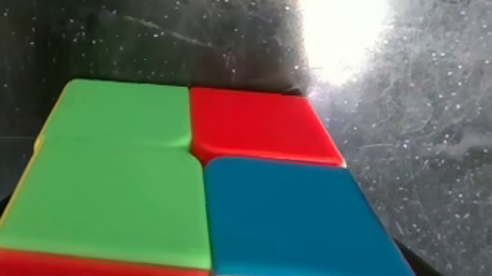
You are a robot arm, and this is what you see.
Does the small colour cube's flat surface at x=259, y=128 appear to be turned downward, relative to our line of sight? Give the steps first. Normal (right, down, forward): (0.16, -0.85, -0.51)
Result: No.
